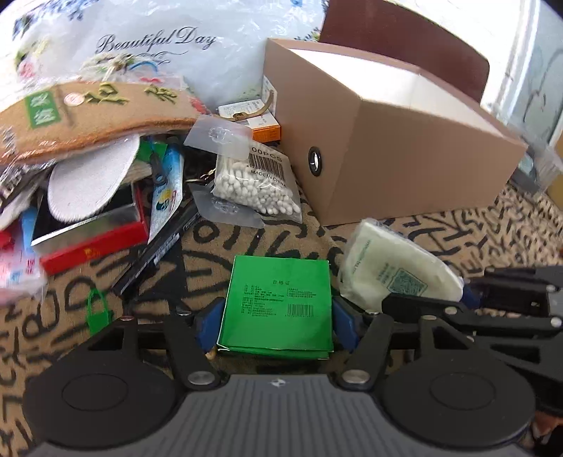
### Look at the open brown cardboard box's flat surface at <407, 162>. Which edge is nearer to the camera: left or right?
The left edge

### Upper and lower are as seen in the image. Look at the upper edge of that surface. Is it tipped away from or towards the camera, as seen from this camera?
Towards the camera

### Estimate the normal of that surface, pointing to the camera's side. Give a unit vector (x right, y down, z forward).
x=0.25, y=0.76, z=-0.60

